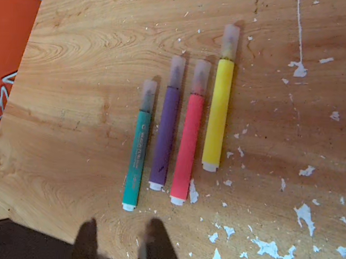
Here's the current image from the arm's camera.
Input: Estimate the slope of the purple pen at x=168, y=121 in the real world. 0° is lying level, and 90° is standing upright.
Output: 0 degrees.
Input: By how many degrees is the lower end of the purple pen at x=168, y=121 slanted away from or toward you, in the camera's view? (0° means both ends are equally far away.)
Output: 8 degrees toward.
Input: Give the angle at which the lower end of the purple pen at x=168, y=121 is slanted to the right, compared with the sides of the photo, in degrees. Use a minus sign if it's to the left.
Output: -11
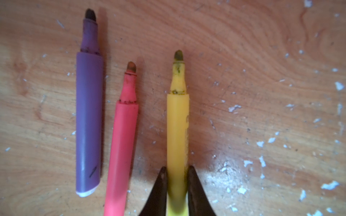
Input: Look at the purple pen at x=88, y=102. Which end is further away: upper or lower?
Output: Lower.
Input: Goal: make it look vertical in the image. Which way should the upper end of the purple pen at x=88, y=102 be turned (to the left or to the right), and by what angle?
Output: Turn it 1 degree left.
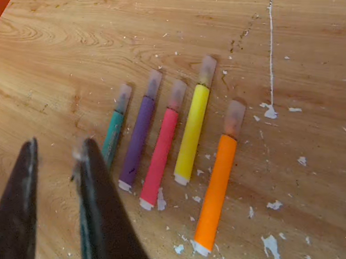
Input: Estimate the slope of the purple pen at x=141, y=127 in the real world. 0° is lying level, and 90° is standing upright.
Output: 1 degree.
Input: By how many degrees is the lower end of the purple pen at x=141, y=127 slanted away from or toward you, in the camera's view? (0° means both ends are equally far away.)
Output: 12 degrees toward.
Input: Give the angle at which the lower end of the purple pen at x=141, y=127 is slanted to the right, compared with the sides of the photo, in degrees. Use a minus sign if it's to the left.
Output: -16
